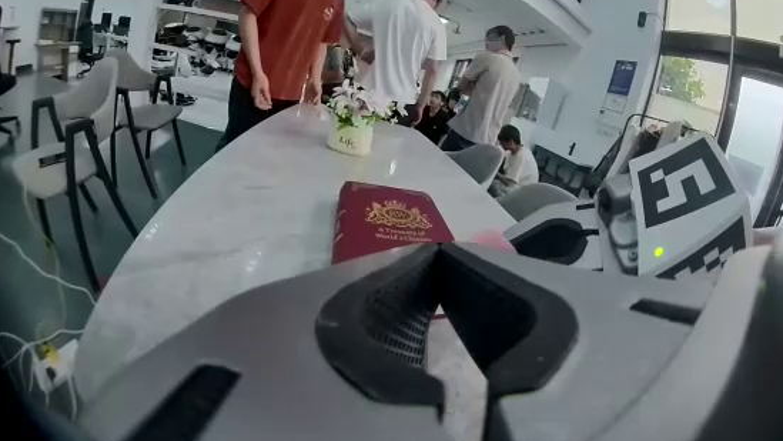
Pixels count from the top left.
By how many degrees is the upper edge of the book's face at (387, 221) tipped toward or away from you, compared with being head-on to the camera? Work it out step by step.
Normal (right, down, forward): x=0.23, y=-0.77, z=-0.60
Result: Away by 52°
